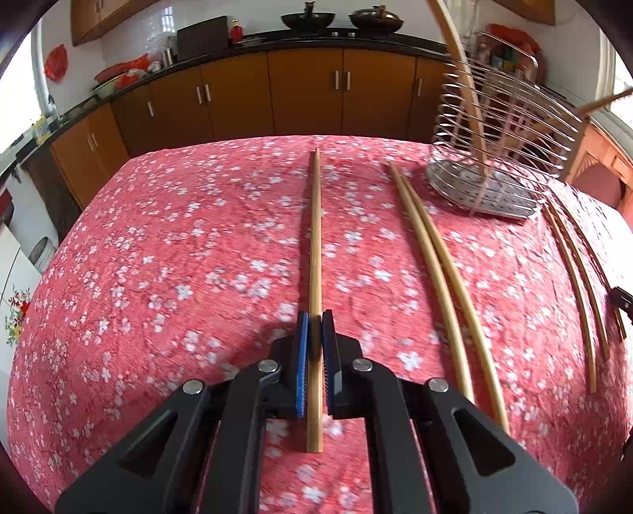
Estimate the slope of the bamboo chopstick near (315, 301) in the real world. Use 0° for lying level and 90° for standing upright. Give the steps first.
Ends: upper (316, 147); lower (314, 452)
Axis, lower to upper (right, down, forward): x=0.00, y=-0.78, z=0.63
Up: x=-0.02, y=-0.62, z=-0.78
Result: 0 degrees
